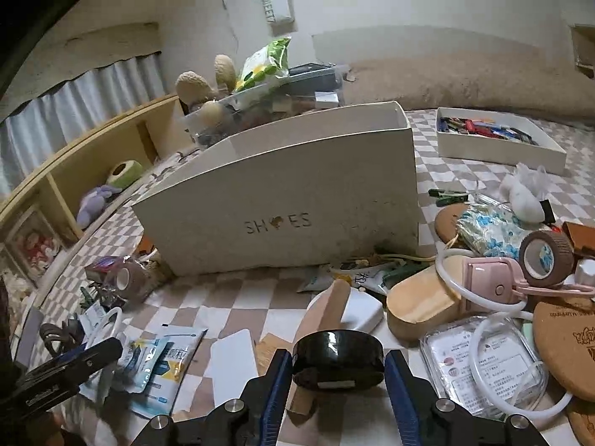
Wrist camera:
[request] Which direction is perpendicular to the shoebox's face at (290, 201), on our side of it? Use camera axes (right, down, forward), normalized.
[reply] [-0.27, 0.52, -0.81]
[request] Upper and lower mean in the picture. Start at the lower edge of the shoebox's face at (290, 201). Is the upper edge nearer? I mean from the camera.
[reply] yes
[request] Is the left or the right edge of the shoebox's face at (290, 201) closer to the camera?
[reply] the right edge
